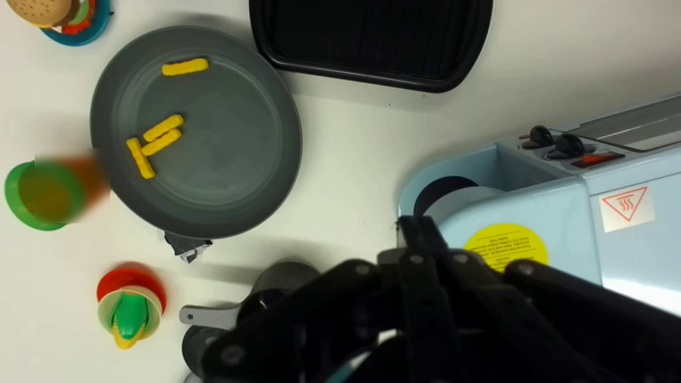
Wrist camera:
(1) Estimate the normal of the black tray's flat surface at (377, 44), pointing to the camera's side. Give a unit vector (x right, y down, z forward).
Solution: [-0.06, 0.24, -0.97]
